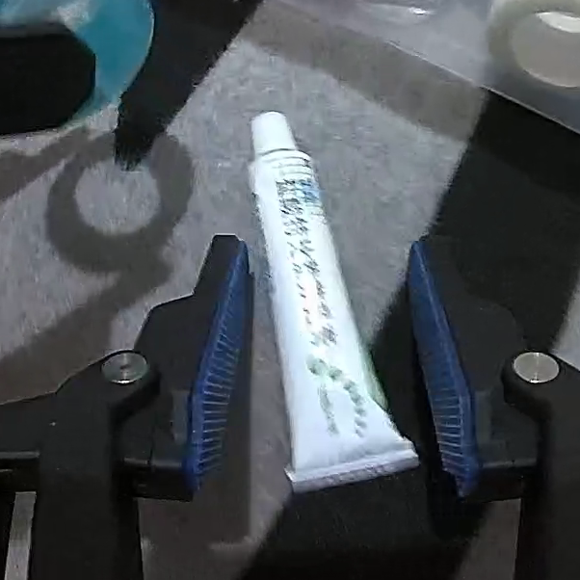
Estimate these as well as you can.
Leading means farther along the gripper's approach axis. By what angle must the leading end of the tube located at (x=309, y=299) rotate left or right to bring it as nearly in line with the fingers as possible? Turn it 14° right
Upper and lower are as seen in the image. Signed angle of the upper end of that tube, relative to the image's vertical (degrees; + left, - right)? 13
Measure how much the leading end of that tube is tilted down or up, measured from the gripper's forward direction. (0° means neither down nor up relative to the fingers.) 29° up
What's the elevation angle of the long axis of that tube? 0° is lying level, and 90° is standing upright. 9°
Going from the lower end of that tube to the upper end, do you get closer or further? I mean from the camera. Further
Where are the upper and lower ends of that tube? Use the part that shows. (x=267, y=112) and (x=354, y=482)
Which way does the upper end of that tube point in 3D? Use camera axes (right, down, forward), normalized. x=-0.18, y=-0.85, z=0.49
